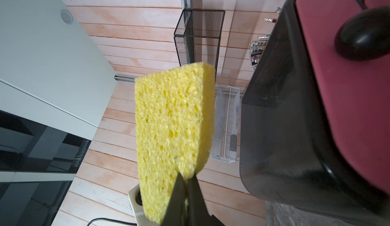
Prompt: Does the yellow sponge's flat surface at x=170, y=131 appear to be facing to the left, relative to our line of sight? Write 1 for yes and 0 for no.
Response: 1

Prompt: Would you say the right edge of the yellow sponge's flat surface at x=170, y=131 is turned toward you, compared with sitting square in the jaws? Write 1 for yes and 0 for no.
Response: 1

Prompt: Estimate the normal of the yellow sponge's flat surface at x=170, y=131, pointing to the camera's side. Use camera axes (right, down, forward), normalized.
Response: (-0.62, -0.03, -0.79)

